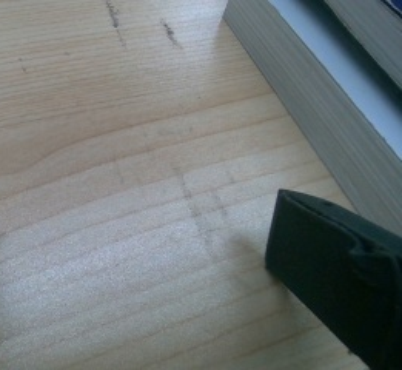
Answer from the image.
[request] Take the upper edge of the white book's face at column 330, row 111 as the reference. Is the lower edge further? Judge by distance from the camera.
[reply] yes
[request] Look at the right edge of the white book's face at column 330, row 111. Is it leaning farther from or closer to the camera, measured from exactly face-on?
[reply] closer
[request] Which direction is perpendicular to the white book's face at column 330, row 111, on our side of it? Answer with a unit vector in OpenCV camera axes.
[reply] [-0.85, 0.20, -0.49]
